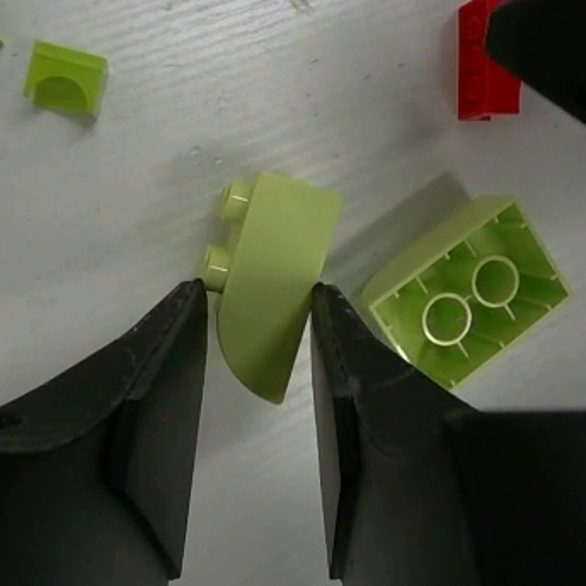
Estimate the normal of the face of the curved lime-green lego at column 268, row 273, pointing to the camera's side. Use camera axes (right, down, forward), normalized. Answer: x=0.13, y=0.11, z=-0.99
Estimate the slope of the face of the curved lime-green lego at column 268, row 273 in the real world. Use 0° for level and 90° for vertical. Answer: 6 degrees
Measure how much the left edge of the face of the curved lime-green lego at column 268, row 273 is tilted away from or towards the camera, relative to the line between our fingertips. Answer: 8 degrees towards
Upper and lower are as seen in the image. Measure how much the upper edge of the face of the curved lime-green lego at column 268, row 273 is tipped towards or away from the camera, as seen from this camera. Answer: 5 degrees towards
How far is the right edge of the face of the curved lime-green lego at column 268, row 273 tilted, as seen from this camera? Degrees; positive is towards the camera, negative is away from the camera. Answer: -5
